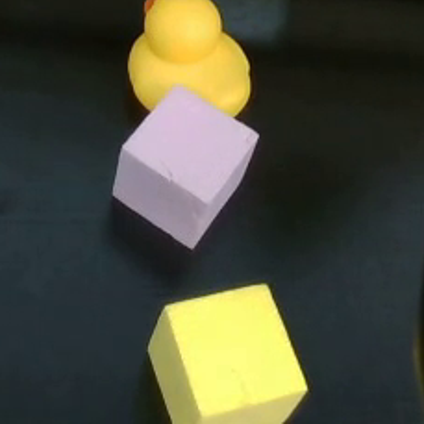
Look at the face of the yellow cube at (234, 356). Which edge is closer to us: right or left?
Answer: The left edge.
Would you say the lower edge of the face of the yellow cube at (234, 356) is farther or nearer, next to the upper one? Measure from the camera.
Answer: Nearer.
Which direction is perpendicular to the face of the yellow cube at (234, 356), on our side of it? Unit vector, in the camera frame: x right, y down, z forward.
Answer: x=0.16, y=-0.45, z=-0.88
